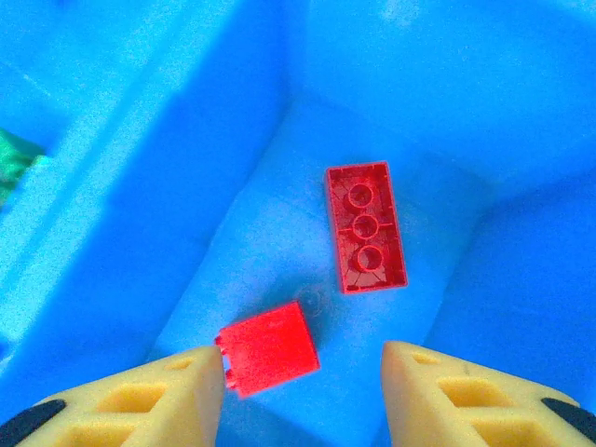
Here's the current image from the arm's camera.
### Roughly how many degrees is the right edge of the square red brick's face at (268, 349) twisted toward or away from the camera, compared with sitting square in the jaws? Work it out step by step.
Normal (right, down, forward): [0.03, -0.14, -0.99]
Line between the fingertips: [1.00, -0.02, -0.01]
Result: away from the camera by 2 deg

